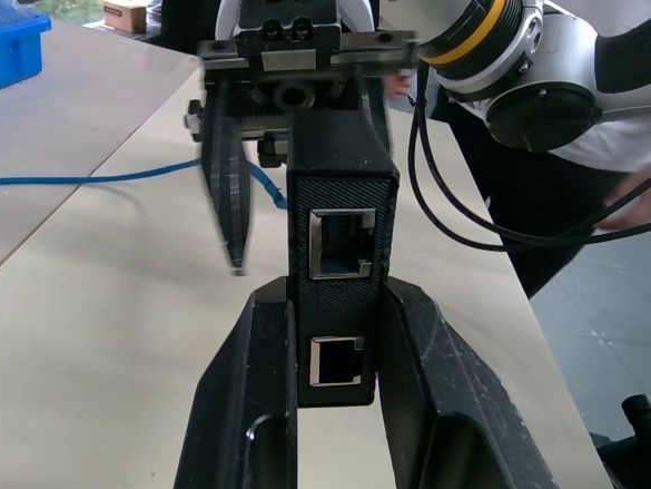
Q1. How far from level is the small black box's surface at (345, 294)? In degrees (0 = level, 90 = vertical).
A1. 71°

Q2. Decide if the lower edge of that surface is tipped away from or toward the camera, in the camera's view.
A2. away

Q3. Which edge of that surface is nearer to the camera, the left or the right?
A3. left

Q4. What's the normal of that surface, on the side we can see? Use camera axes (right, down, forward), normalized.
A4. x=0.13, y=0.31, z=-0.94

